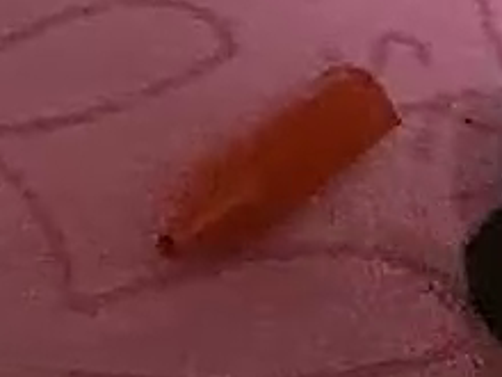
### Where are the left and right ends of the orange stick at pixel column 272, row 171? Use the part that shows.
column 157, row 247 and column 385, row 92

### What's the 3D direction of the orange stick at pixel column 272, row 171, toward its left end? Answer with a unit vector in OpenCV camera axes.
x=-0.62, y=0.40, z=-0.67

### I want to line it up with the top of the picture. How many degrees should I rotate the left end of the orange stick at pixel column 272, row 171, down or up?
turn it 34 deg up

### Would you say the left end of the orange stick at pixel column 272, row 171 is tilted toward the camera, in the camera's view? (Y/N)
Y

